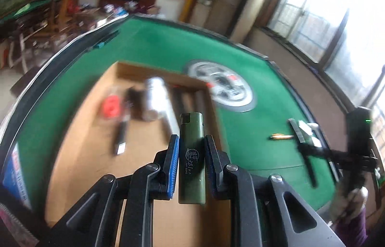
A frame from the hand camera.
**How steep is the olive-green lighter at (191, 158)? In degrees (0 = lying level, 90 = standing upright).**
18 degrees

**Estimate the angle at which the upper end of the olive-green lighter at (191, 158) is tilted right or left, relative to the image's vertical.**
1 degree right

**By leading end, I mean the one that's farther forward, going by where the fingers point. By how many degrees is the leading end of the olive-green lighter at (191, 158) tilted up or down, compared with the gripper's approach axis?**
46 degrees up

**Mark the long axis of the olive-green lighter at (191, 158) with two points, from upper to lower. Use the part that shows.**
(192, 112) and (190, 204)

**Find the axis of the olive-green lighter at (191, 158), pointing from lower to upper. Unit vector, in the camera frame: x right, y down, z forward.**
(0.01, -0.94, 0.35)

